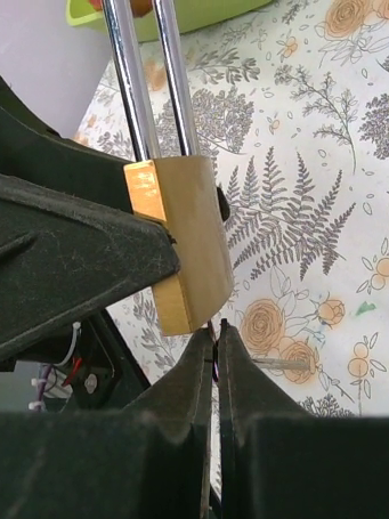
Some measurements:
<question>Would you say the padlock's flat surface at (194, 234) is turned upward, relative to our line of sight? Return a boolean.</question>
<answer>True</answer>
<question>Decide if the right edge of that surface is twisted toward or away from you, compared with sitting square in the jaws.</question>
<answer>Away.</answer>
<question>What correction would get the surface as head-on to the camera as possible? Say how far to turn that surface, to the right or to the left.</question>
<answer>Turn it 60 degrees left.</answer>
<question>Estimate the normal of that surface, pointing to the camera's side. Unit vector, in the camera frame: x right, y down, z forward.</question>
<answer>(0.86, -0.08, -0.50)</answer>
